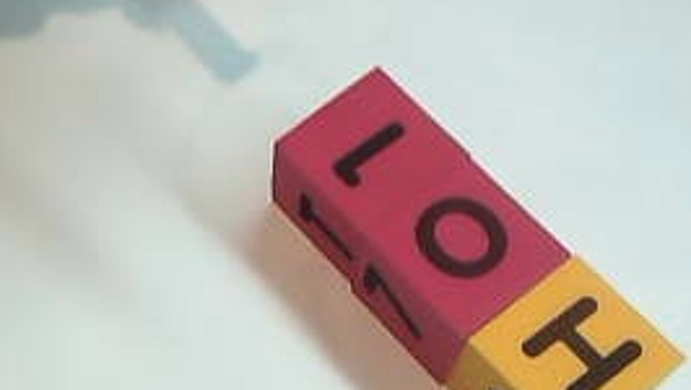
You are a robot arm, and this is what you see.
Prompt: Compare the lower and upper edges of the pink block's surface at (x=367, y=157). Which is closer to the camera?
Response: lower

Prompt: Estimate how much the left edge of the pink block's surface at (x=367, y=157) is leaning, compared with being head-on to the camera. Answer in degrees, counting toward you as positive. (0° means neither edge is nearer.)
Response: 4

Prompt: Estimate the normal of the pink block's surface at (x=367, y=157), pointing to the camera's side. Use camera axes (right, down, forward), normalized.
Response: (0.05, -0.45, -0.89)

